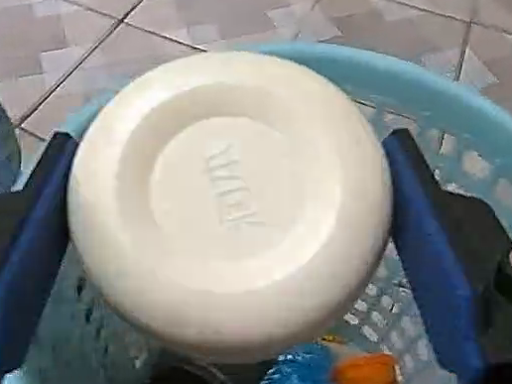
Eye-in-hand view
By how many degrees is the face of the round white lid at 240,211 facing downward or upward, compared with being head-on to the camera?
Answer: up by 18°
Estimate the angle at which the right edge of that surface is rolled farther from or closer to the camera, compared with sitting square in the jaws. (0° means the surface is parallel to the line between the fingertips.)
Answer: closer by 1°
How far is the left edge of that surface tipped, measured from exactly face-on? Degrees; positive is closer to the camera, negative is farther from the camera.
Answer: 0
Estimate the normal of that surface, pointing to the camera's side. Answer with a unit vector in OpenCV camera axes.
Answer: (0.03, -0.34, -0.94)
